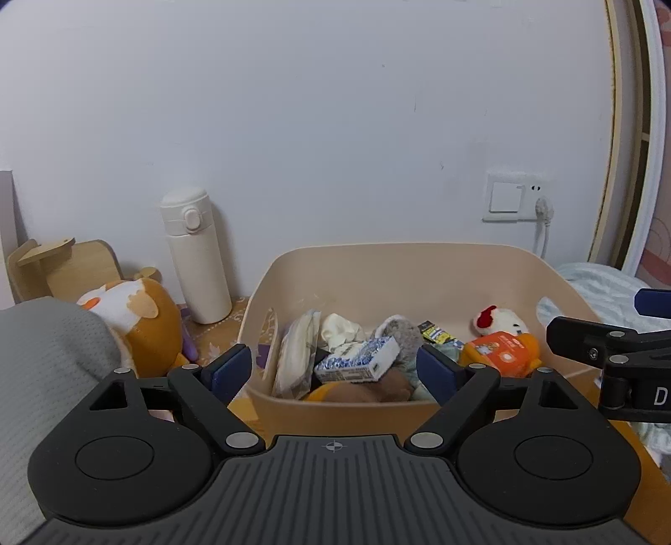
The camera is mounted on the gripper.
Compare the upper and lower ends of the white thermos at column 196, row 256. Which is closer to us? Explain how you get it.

Ends: upper column 181, row 188; lower column 215, row 323
Axis, lower to upper (right, down, forward): [-0.02, -0.85, -0.53]
Result: Upper.

